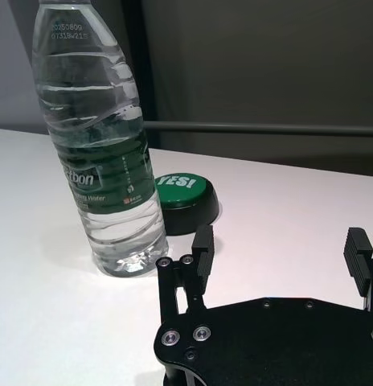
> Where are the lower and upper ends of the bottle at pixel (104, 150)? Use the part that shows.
(140, 273) and (61, 0)
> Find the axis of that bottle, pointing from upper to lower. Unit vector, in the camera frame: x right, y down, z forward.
x=0.13, y=0.86, z=0.49
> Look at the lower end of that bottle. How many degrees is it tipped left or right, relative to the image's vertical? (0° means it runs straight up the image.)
Right by 16 degrees.
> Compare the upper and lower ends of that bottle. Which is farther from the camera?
Lower.
